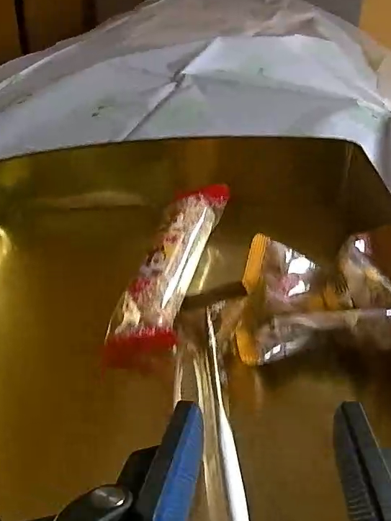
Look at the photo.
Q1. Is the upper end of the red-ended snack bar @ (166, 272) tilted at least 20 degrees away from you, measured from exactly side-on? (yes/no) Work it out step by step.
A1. Ends: upper (209, 177); lower (125, 368)
Axis, lower to upper (right, down, forward): x=0.29, y=-0.73, z=0.62
Result: Yes

